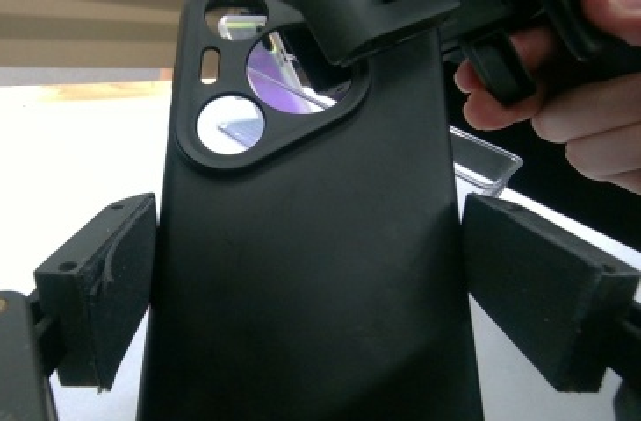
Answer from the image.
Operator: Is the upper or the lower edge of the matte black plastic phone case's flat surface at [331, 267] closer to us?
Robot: lower
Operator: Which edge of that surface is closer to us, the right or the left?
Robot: left
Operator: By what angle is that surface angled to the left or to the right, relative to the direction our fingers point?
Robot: 0 degrees
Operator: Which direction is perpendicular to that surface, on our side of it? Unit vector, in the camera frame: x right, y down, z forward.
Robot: x=0.12, y=-0.30, z=-0.95
